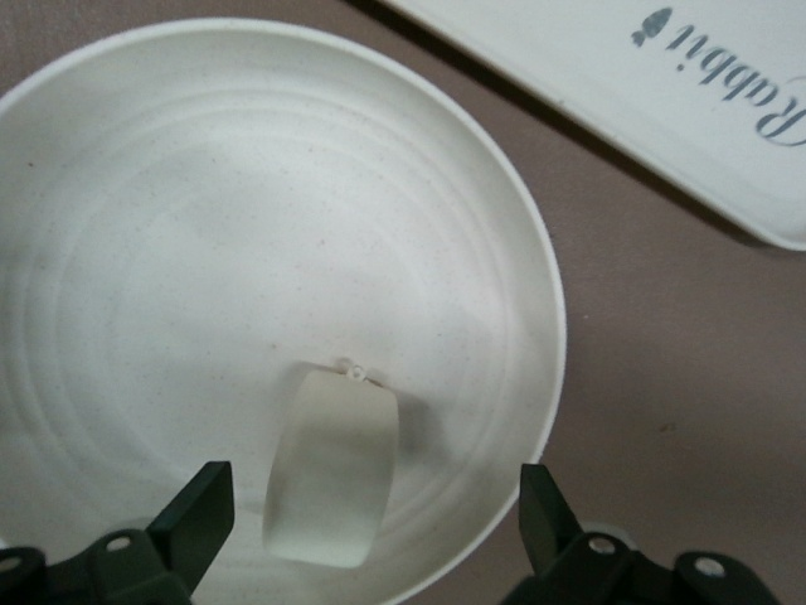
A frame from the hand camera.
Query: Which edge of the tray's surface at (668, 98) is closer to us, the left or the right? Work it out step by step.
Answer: Normal (right, down, forward): (0.13, 0.17, -0.98)
Result: The left edge.
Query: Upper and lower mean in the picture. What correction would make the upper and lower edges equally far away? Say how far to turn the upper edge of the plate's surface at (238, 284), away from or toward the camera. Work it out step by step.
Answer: Normal (right, down, forward): (0.11, 0.17, -0.98)
Result: Turn it 8 degrees away from the camera.
